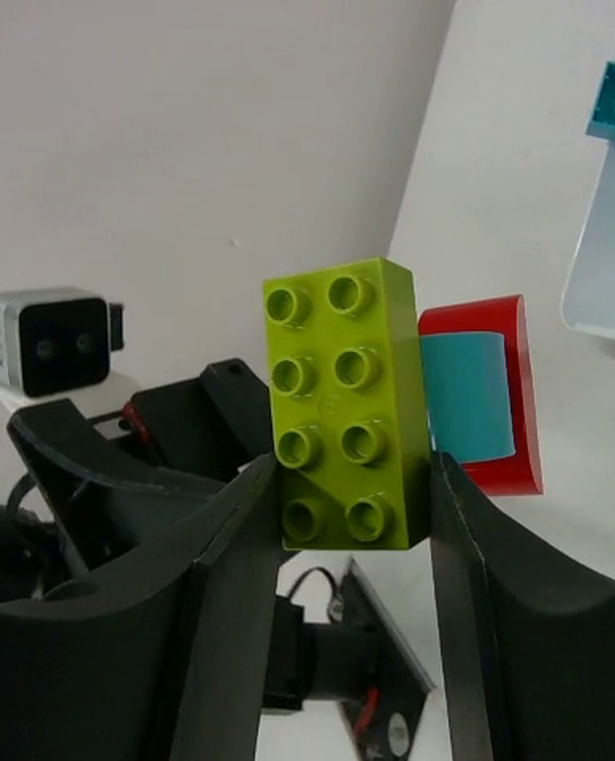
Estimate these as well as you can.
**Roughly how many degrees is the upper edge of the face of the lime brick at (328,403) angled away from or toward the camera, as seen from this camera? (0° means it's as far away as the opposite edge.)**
1° away

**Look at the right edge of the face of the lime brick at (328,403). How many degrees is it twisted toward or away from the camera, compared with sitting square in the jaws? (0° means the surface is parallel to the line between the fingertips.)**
17° toward

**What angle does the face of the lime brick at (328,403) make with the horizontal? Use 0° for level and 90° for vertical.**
51°

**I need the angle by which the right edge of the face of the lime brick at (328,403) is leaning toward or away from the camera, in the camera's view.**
22° toward

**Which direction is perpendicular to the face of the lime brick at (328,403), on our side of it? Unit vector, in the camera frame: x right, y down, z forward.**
x=-0.41, y=-0.06, z=-0.91

